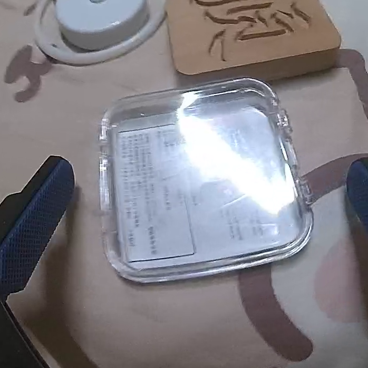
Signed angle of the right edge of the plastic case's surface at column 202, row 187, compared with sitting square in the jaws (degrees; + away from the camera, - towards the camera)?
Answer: -4
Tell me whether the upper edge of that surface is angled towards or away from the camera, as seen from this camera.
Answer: away
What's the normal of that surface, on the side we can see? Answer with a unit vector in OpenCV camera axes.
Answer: x=-0.15, y=-0.23, z=-0.96
